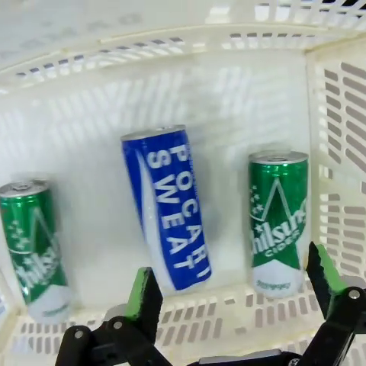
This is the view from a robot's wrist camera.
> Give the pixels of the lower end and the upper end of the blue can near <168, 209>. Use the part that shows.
<186, 288> and <154, 129>
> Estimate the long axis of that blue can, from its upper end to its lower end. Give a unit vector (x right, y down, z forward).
(0.16, 0.95, 0.28)
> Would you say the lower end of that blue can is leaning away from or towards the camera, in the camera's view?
away
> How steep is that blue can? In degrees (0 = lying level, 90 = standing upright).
1°
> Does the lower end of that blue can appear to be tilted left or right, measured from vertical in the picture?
right
